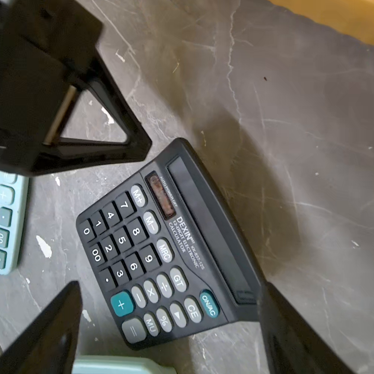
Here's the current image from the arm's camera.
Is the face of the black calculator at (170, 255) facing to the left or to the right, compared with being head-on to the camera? Left
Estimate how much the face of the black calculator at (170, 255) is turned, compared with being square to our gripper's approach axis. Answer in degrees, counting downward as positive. -22
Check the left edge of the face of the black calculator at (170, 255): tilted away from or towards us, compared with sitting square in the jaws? Away
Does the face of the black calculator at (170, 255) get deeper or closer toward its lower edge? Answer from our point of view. Deeper
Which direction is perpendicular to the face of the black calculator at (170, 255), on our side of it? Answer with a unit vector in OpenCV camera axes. (-0.44, 0.18, -0.88)
